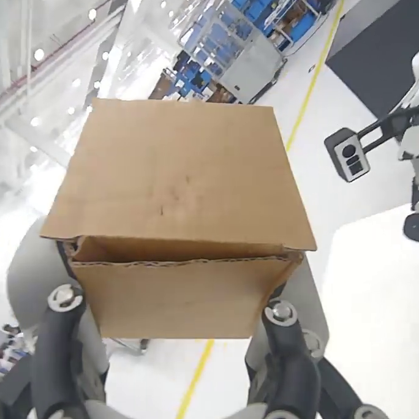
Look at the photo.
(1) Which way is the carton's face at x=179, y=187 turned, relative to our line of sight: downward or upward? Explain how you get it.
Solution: Normal (right, down, forward): x=0.11, y=-0.65, z=-0.75
Result: up
